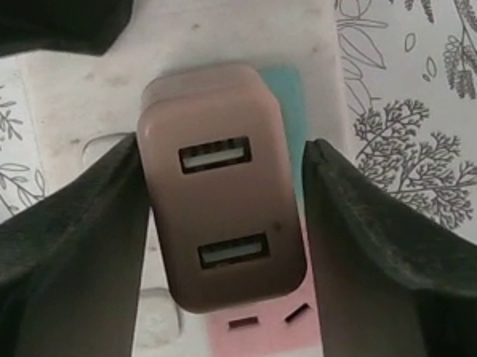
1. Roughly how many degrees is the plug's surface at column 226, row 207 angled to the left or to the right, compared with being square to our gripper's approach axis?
to the right by 5°
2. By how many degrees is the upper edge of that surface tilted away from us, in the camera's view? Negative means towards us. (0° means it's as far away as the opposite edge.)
-20
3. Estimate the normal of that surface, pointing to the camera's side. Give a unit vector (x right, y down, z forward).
x=0.07, y=0.30, z=-0.95
